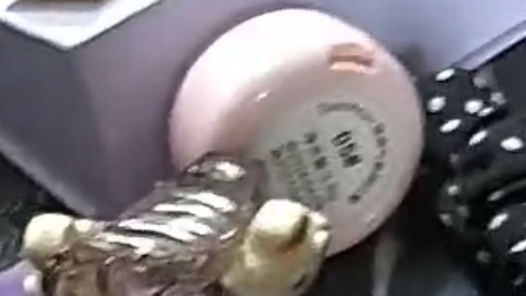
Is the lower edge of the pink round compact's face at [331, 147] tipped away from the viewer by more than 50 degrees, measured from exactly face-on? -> no
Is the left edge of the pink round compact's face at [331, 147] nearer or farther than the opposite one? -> nearer
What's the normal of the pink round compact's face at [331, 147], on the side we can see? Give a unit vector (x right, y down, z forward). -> (0.37, 0.43, -0.83)
